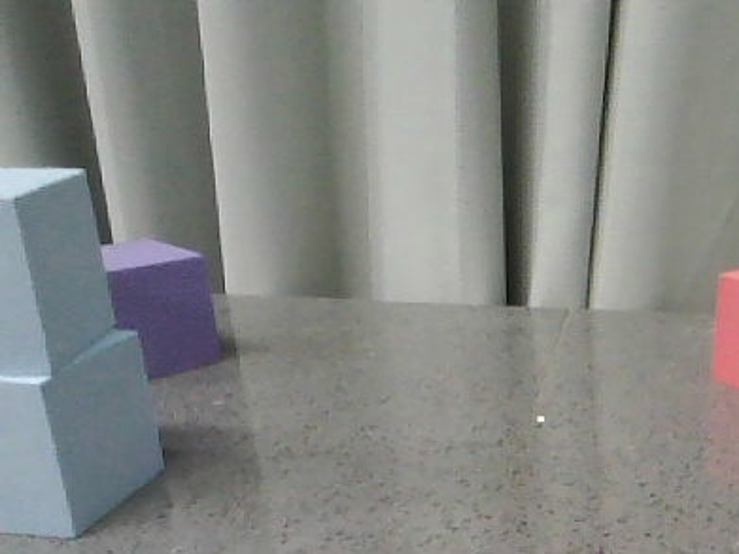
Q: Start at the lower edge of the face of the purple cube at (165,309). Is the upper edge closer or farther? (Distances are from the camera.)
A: closer
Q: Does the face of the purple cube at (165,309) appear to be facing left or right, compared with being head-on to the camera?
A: right
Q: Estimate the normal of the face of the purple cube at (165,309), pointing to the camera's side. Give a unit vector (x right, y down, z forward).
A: (0.62, 0.13, -0.77)
